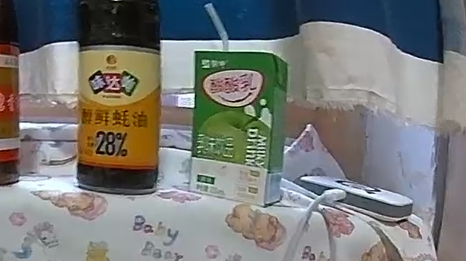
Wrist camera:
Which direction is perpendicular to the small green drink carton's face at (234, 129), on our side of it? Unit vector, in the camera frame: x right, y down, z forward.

(-0.36, -0.05, -0.93)

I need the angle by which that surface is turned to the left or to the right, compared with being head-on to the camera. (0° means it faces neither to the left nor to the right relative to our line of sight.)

21° left.

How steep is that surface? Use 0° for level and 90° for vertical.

90°.

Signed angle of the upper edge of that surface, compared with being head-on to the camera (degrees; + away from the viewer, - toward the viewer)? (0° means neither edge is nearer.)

3

